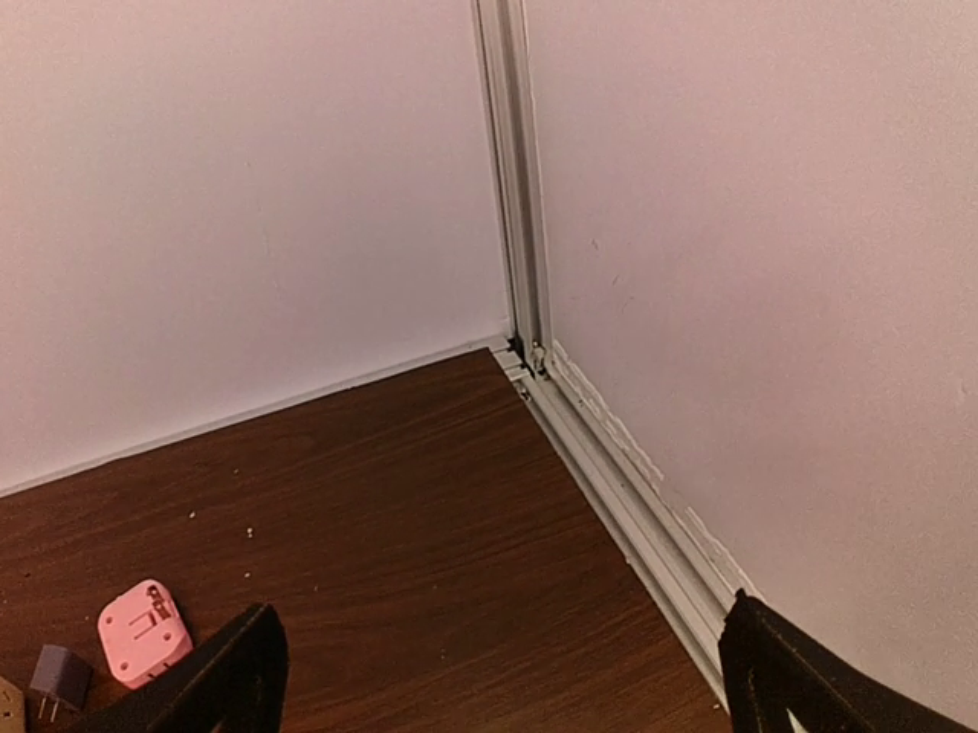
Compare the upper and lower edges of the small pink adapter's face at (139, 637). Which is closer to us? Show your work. Normal (right, down, forward): [-0.12, -0.80, -0.59]
Result: lower
